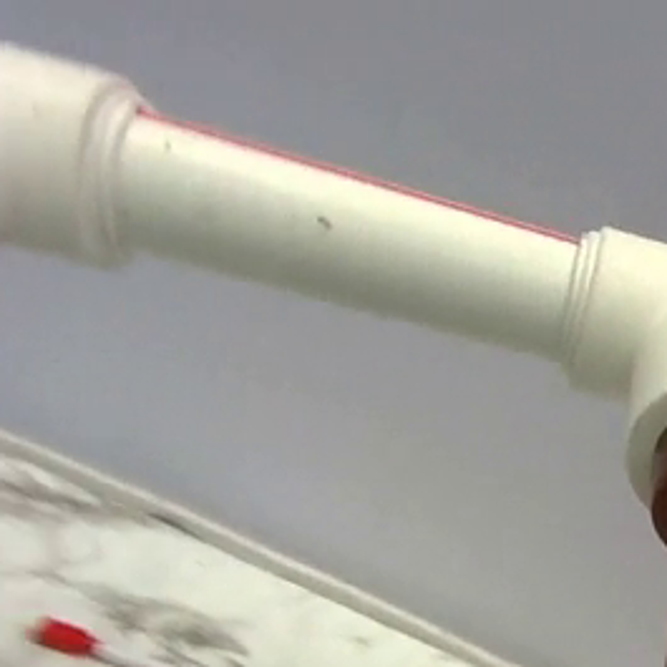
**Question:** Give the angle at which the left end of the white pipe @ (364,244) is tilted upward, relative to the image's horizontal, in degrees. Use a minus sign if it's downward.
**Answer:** 16

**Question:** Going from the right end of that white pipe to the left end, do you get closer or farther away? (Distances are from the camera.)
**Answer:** farther away

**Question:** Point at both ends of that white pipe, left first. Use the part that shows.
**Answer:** (118,173) and (570,304)

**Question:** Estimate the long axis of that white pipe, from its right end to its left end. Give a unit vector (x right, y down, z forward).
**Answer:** [-0.96, -0.22, 0.15]

